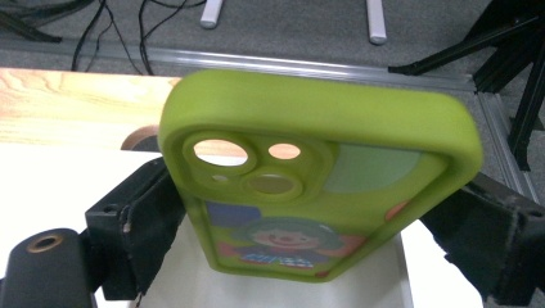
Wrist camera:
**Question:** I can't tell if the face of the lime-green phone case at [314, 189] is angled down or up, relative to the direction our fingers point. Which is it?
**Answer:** Down.

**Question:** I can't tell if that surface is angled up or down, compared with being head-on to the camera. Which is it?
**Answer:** Down.

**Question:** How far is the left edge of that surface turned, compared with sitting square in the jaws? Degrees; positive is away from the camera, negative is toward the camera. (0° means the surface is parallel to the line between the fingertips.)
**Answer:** 6

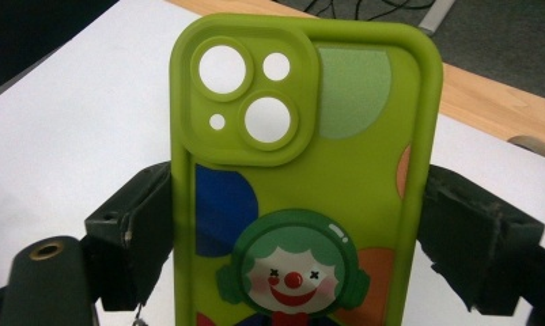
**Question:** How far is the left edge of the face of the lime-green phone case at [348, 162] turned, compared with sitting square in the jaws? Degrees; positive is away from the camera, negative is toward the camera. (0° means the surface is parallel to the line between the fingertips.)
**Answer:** -1

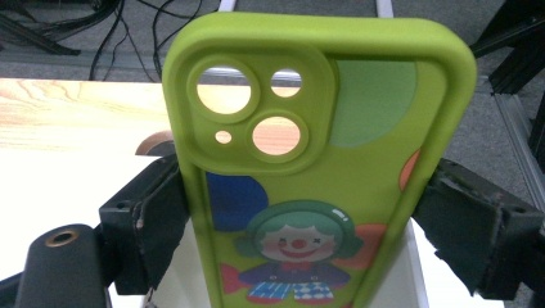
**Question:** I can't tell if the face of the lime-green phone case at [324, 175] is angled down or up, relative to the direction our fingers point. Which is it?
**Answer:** Down.

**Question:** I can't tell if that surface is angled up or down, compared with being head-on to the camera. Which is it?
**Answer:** Down.

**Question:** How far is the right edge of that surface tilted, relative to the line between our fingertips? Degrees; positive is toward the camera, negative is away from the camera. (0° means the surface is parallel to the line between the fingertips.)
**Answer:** 1

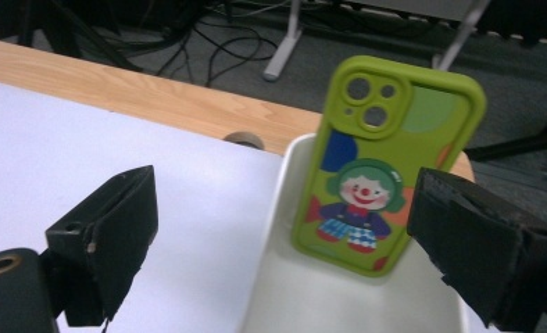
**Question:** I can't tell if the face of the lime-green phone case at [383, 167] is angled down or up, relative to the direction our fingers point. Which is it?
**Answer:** Down.

